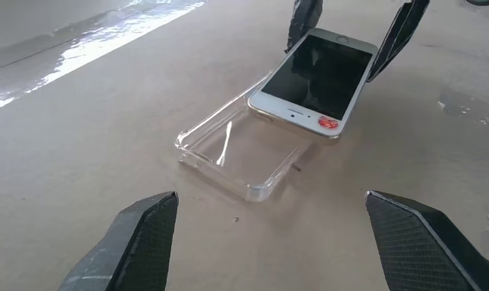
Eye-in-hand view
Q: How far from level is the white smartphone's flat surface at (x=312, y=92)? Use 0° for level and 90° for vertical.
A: 6°
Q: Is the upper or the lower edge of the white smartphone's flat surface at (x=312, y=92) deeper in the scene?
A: The upper edge
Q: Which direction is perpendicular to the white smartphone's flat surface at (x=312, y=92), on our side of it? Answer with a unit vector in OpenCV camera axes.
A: [0.05, -0.69, -0.72]
